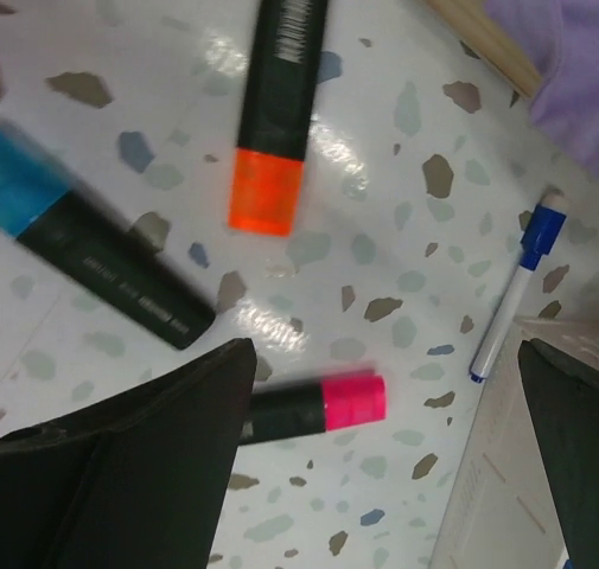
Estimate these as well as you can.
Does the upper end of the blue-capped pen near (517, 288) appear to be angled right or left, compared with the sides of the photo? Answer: Right
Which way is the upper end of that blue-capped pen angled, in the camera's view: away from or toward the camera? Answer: Toward the camera
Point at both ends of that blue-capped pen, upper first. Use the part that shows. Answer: (560, 191) and (474, 381)
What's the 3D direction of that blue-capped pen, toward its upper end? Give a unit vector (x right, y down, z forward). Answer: [0.27, -0.90, -0.33]
